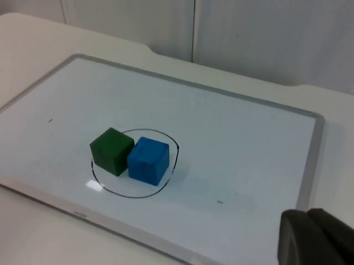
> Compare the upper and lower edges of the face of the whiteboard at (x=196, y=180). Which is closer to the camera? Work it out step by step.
Normal (right, down, forward): [0.01, -0.75, -0.66]
Result: lower
